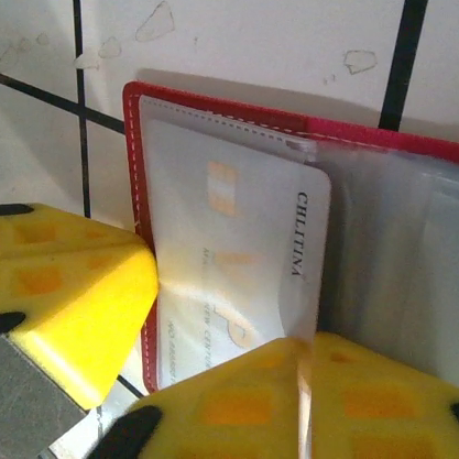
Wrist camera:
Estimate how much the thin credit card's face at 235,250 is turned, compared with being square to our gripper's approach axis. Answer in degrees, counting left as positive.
38
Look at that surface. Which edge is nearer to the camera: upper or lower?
The upper edge
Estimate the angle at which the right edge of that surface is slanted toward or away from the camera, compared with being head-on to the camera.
48 degrees toward the camera
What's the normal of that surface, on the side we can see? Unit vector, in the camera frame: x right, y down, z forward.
(-0.71, 0.30, -0.63)
